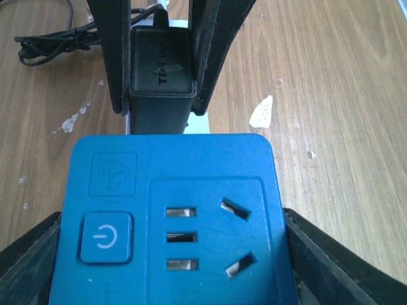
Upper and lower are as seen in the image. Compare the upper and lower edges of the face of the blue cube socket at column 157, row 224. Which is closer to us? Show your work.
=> Normal (right, down, forward): [0.10, -0.38, -0.92]
Result: lower
